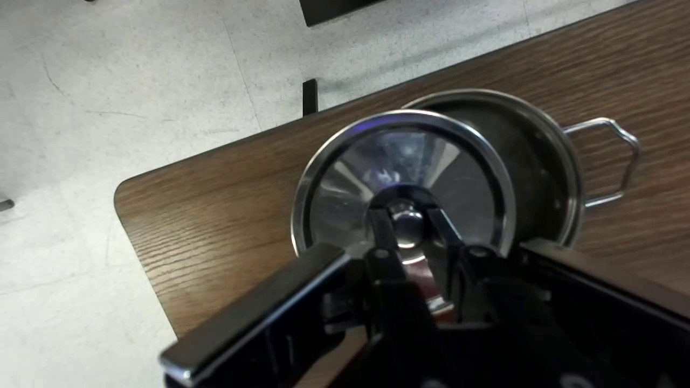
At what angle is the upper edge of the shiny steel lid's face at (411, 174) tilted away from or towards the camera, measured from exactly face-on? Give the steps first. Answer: Normal (right, down, forward): [-0.13, 0.24, -0.96]
Result: 11° towards
